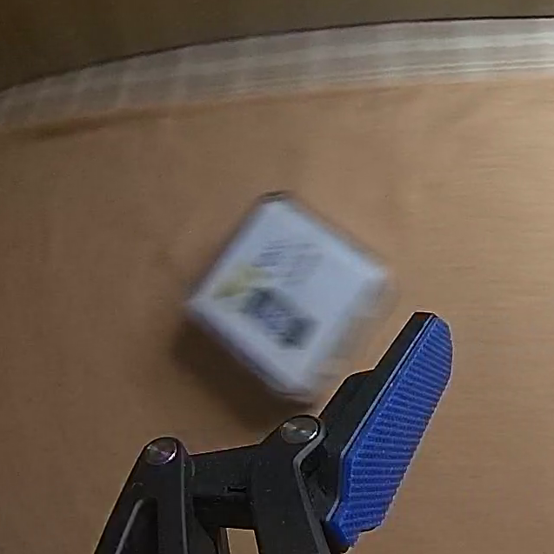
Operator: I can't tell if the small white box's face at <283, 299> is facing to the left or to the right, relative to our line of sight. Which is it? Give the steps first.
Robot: Normal (right, down, forward): x=-0.29, y=-0.35, z=-0.89
Result: To the left.
